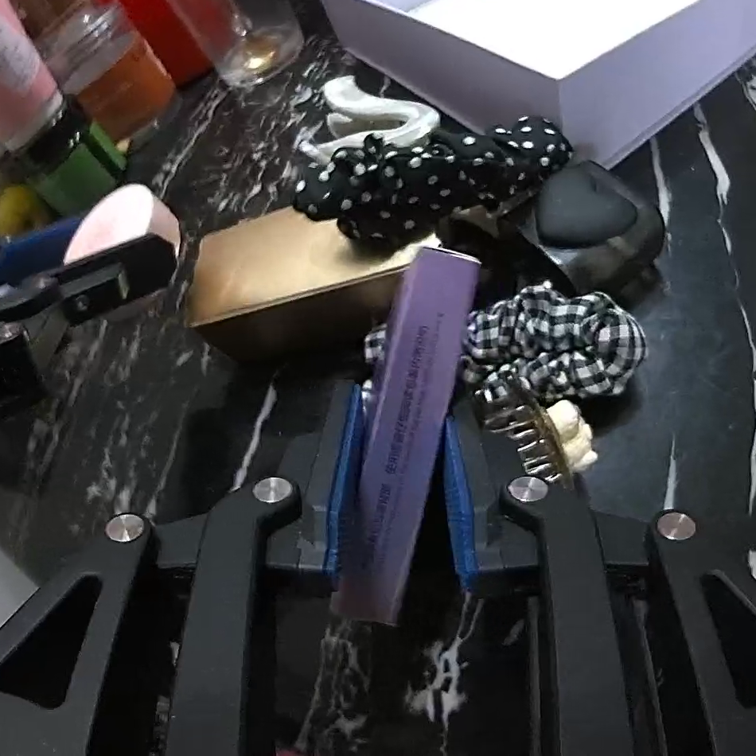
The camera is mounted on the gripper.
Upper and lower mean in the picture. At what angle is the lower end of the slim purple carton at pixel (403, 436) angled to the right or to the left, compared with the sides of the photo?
to the left by 11°
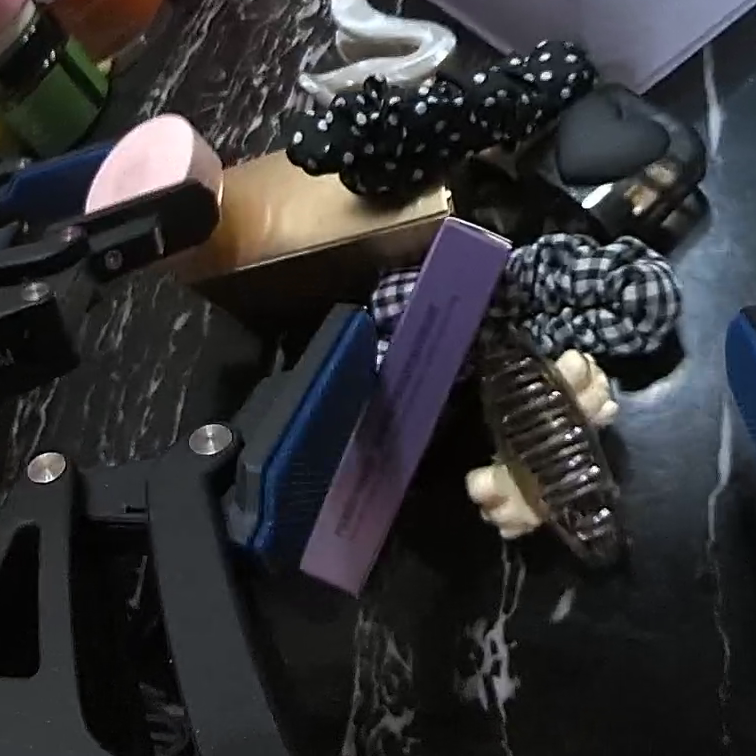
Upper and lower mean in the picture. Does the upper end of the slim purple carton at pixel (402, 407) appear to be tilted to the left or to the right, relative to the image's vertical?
to the right
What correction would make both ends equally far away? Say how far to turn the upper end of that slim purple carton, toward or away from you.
turn it away from me by 19°
